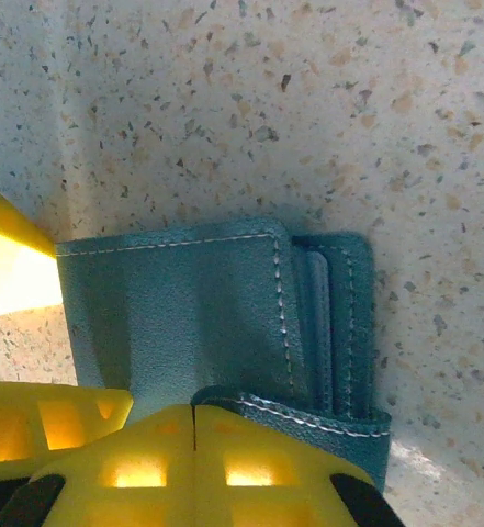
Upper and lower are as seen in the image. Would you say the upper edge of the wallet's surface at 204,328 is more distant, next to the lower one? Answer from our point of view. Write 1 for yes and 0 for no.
0
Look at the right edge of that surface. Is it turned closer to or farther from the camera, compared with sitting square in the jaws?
closer
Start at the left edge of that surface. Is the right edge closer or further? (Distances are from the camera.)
closer
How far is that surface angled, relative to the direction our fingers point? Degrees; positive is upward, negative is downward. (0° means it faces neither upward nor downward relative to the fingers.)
15
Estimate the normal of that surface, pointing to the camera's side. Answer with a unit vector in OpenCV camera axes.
(-0.37, 0.17, -0.91)
